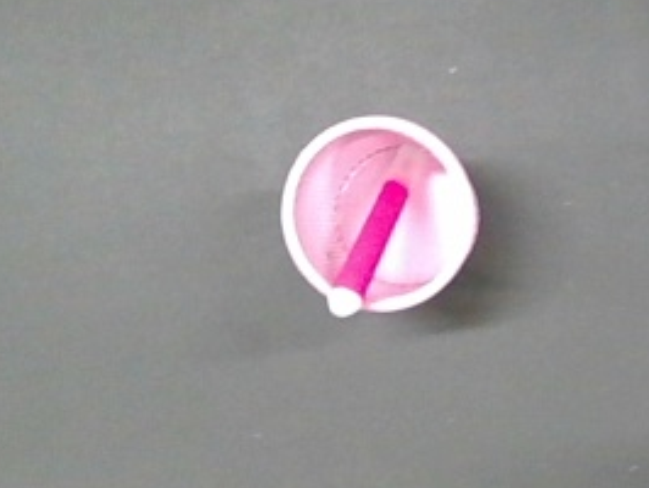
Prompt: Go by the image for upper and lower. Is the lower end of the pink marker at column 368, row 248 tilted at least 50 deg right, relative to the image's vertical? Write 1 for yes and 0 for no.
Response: 0

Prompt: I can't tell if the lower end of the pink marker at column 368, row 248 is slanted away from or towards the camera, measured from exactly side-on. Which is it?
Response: towards the camera

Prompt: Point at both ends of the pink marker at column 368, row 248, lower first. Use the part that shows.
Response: column 336, row 315 and column 400, row 181

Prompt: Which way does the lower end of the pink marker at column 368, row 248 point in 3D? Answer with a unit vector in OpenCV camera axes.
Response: x=-0.36, y=0.68, z=-0.64

